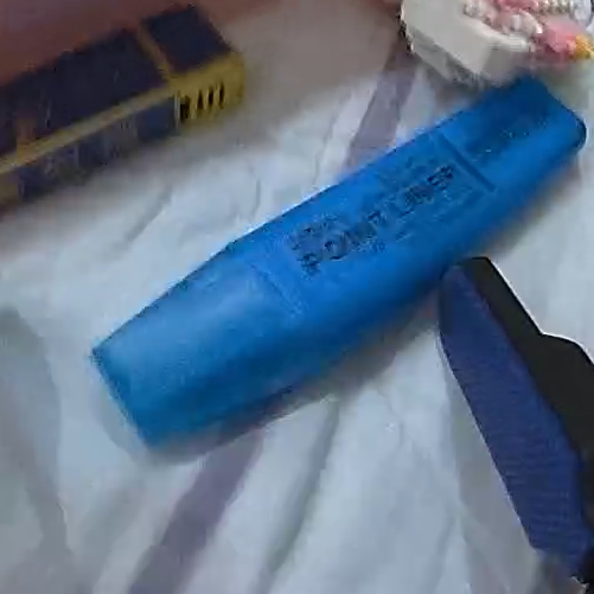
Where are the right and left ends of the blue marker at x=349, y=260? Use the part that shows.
x=561, y=93 and x=124, y=409
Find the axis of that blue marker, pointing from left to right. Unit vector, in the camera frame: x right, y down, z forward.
[0.76, -0.53, 0.38]
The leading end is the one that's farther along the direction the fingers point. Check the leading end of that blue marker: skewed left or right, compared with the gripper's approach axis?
right
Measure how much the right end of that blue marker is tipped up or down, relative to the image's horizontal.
up by 36 degrees
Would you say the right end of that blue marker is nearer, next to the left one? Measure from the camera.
no
